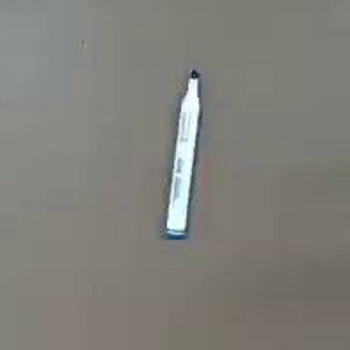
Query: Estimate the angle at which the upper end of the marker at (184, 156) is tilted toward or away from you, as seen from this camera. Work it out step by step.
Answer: Ends: upper (194, 71); lower (175, 239)
Axis, lower to upper (right, down, forward): [0.11, -0.99, -0.02]
Result: 0°
